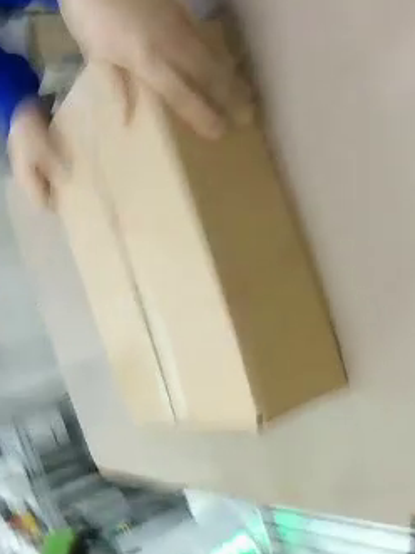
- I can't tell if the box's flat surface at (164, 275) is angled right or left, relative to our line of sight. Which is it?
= left
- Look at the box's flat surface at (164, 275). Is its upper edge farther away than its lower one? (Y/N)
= N
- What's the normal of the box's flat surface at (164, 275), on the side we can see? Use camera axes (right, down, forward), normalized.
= (-0.79, 0.24, -0.56)
